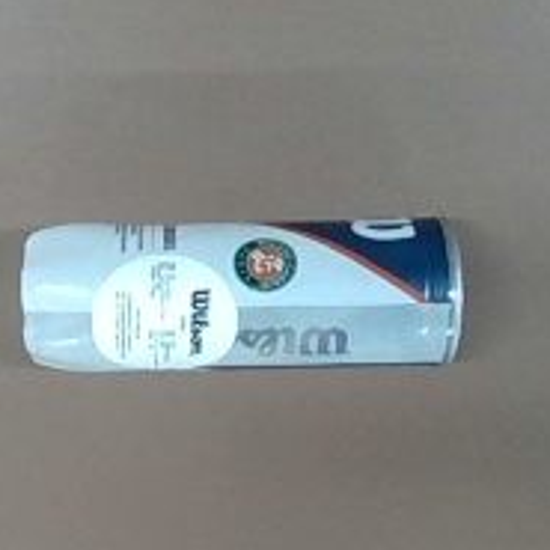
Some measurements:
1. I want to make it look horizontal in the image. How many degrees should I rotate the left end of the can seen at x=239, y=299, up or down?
turn it up by 1°
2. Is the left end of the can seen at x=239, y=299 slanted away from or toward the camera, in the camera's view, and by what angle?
toward by 5°
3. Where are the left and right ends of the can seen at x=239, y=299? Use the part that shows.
x=23, y=303 and x=462, y=294
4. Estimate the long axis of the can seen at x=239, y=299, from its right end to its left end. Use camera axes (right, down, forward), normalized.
(-0.99, 0.02, -0.11)
